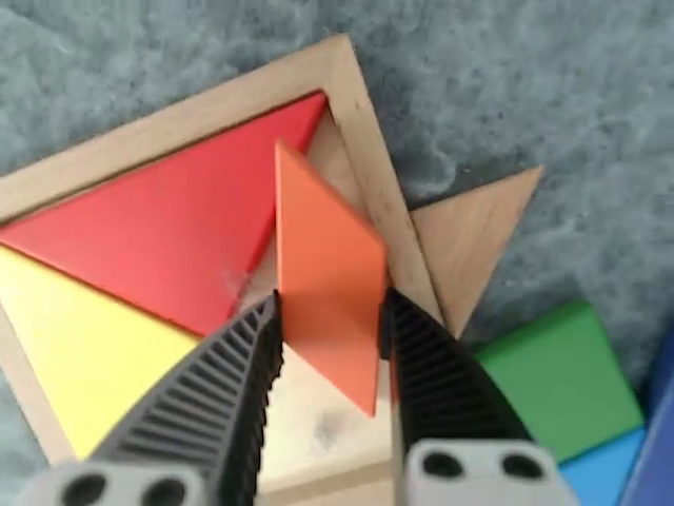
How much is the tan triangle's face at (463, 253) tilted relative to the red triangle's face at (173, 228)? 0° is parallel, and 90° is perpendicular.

4°.

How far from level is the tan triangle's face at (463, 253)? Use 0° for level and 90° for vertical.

3°.

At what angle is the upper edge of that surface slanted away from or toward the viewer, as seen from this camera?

12° toward.

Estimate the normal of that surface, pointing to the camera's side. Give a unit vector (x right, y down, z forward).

[-0.13, 0.21, -0.97]

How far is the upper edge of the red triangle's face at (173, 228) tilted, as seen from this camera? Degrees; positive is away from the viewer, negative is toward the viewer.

-7

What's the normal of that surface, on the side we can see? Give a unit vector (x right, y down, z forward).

[-0.07, 0.17, -0.98]

